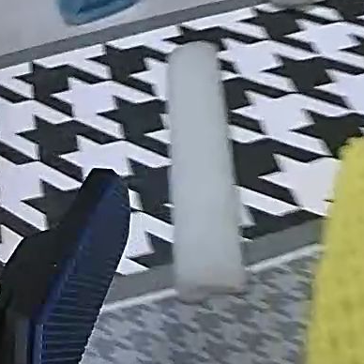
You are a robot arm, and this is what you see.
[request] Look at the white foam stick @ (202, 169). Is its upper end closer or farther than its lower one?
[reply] Farther
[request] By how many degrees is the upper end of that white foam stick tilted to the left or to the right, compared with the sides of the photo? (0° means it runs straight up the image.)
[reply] Left by 5 degrees
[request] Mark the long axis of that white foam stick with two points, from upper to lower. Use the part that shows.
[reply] (193, 41) and (214, 297)
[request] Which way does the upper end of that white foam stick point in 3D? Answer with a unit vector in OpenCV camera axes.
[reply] [-0.05, -0.89, 0.45]
